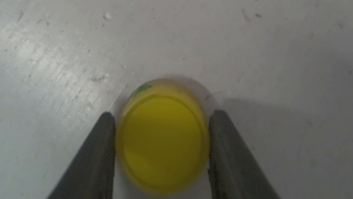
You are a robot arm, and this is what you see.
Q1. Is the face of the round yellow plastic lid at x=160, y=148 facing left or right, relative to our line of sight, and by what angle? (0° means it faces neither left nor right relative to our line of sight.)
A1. 1° right

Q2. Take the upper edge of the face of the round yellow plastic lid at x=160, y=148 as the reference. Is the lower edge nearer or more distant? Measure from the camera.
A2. more distant

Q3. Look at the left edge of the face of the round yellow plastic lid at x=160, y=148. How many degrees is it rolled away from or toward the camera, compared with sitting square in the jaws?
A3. 1° away

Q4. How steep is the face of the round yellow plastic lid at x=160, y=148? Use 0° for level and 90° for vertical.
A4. 3°

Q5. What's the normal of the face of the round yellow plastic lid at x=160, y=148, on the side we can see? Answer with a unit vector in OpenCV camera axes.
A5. (0.08, 0.23, -0.97)

